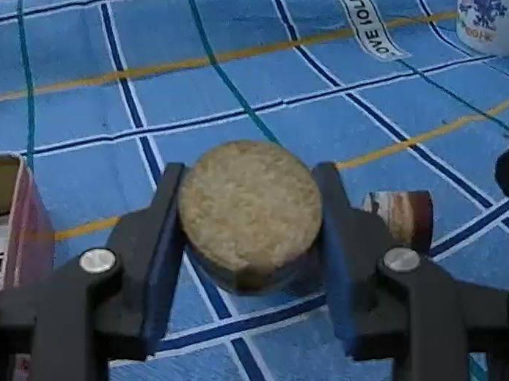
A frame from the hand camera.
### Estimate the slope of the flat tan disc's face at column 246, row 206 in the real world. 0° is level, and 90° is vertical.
23 deg

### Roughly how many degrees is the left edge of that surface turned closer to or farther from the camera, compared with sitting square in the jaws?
5 deg closer to the camera

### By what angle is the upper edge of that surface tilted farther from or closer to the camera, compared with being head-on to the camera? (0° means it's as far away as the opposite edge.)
22 deg farther from the camera

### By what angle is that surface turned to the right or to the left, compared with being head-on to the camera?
6 deg to the right

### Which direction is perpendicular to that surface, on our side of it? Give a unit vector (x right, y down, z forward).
x=0.10, y=-0.41, z=-0.91

